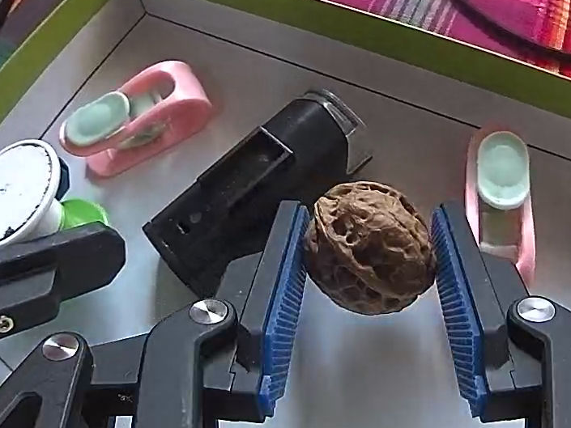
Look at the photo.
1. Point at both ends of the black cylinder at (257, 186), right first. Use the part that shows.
(348, 107) and (166, 265)
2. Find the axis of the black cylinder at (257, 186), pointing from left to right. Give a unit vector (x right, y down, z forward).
(0.73, -0.67, 0.15)
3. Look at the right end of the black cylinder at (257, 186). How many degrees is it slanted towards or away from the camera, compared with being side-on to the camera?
away by 9 deg
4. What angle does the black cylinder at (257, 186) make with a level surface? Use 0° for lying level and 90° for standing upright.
1 deg
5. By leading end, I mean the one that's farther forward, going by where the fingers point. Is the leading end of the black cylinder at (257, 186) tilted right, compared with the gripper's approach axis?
yes
